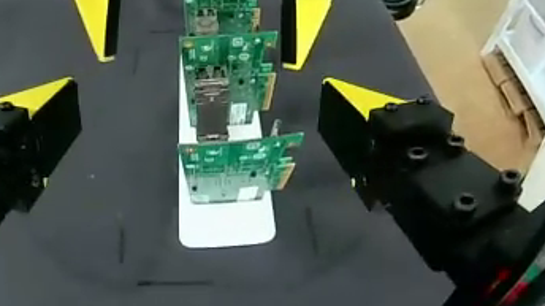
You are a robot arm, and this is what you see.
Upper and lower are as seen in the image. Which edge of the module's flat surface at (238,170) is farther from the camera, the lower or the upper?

lower

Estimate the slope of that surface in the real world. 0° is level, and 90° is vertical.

90 degrees

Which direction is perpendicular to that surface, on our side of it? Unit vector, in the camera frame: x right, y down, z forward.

x=0.12, y=0.90, z=-0.41

